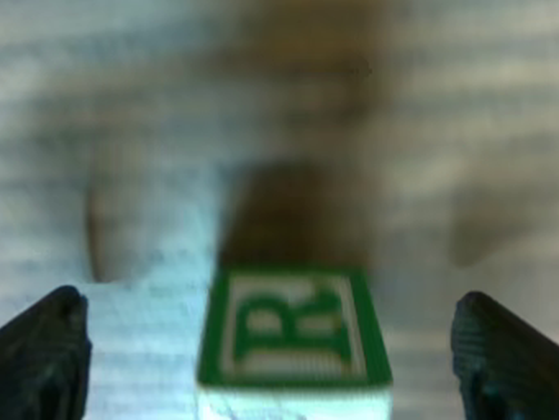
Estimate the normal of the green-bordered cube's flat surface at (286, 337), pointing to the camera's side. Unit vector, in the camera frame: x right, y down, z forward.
[0.02, -0.84, -0.55]
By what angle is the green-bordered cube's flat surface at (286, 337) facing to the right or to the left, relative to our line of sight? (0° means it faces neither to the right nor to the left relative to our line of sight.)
2° right
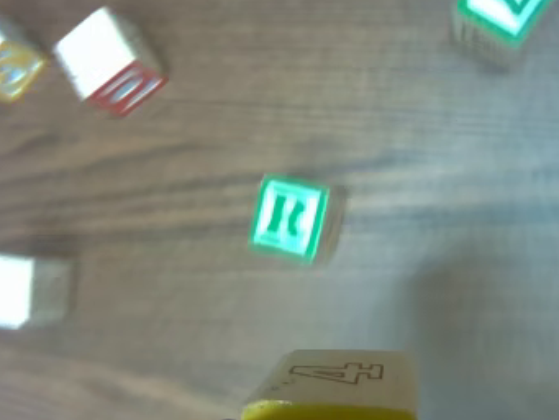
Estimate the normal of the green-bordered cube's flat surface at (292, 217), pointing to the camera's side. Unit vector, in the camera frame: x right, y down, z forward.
[-0.34, -0.04, -0.94]
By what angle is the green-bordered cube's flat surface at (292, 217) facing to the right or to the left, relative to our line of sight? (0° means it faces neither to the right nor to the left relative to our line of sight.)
19° left
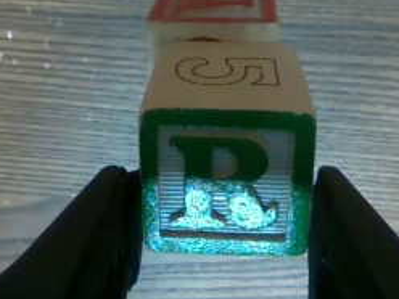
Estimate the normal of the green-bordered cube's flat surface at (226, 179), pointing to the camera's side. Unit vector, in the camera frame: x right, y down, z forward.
[-0.06, 0.43, -0.90]
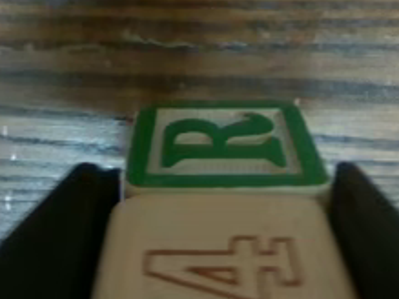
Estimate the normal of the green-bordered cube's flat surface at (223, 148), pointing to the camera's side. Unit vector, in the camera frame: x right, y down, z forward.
[0.01, -0.88, -0.47]
